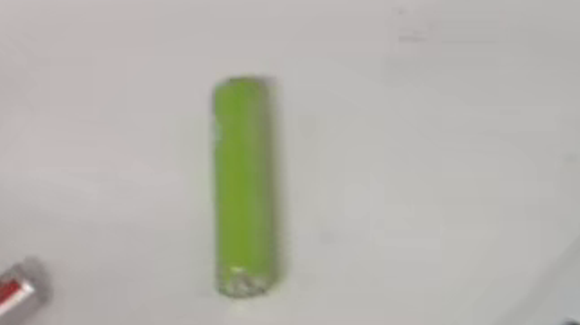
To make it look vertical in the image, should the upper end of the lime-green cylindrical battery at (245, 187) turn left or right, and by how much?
turn it 2° right
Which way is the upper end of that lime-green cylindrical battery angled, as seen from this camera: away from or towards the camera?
away from the camera
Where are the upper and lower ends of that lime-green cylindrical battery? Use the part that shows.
(240, 76) and (249, 296)
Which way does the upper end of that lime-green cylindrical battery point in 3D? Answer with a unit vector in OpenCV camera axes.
x=-0.08, y=-0.83, z=0.55
